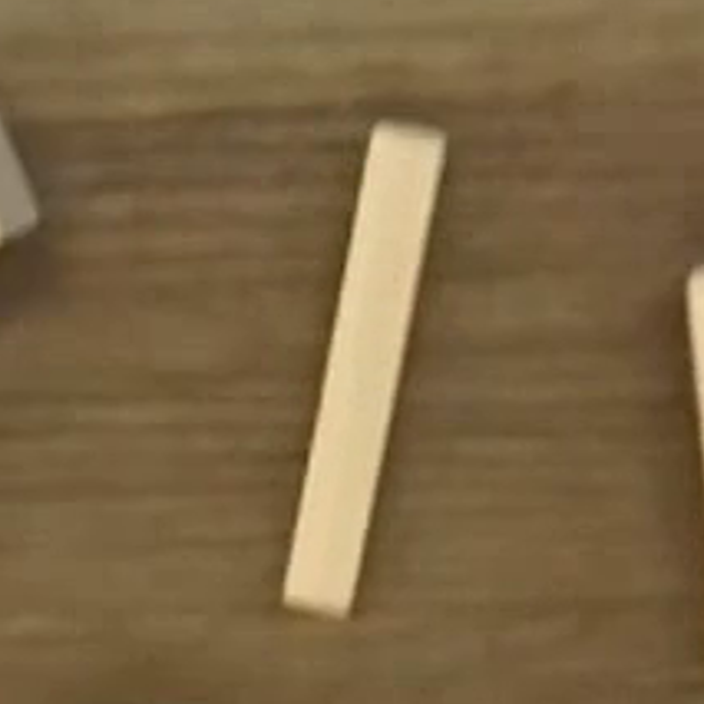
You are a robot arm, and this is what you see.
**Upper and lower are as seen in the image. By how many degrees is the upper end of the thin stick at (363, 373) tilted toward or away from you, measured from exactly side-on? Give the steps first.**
Ends: upper (413, 124); lower (315, 615)
Axis, lower to upper (right, down, forward): [0.20, -0.97, -0.14]
Result: 9° toward

